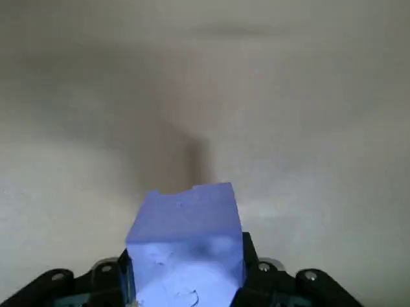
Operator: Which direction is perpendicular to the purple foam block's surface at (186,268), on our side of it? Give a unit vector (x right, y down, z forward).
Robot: (0.02, 0.16, -0.99)
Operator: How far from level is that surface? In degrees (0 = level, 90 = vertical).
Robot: 8 deg
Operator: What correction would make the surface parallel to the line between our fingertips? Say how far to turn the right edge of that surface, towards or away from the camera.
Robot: turn it towards the camera by 2 deg
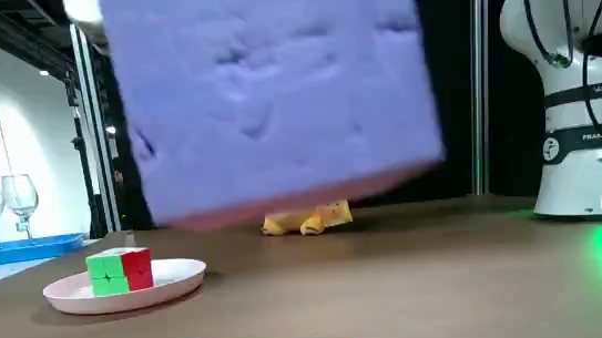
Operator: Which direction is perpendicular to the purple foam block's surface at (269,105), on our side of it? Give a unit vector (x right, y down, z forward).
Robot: (-0.02, -0.21, -0.98)
